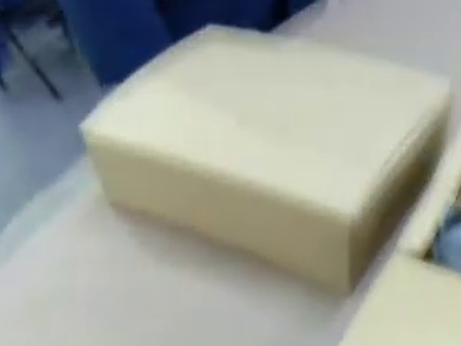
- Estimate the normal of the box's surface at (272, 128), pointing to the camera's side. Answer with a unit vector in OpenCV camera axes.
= [-0.14, -0.75, -0.65]
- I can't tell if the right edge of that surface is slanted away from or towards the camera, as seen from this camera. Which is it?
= towards
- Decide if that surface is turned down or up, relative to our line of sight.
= up
